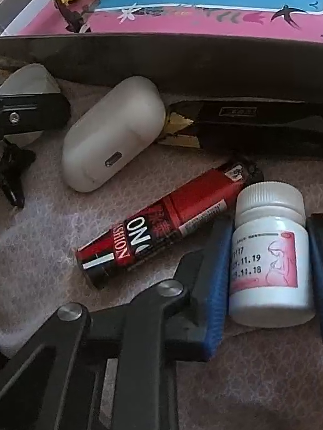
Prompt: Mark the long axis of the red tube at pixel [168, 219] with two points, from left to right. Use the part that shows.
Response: [83, 272] and [254, 165]

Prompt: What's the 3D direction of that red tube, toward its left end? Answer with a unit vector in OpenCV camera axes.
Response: x=-0.85, y=0.53, z=0.00

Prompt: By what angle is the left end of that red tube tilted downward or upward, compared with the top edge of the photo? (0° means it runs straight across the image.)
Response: down by 32 deg

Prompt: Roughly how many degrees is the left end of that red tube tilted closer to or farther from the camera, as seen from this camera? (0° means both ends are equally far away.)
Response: closer by 1 deg

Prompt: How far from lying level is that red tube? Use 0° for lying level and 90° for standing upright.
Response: 8 deg

